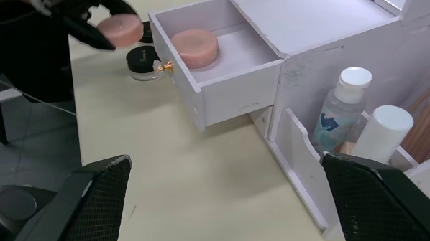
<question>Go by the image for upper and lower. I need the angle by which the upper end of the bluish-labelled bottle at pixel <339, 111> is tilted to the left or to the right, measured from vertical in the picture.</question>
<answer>25° right.</answer>
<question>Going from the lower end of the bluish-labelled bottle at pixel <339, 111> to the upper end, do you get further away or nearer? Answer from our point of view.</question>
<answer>Nearer.</answer>
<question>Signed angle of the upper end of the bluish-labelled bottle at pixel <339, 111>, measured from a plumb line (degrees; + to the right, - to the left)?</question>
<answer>-1</answer>
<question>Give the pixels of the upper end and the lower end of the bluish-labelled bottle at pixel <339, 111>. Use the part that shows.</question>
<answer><360, 67> and <320, 152></answer>
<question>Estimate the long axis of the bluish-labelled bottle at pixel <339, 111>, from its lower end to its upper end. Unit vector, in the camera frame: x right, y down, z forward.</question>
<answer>(0.06, -0.77, -0.63)</answer>
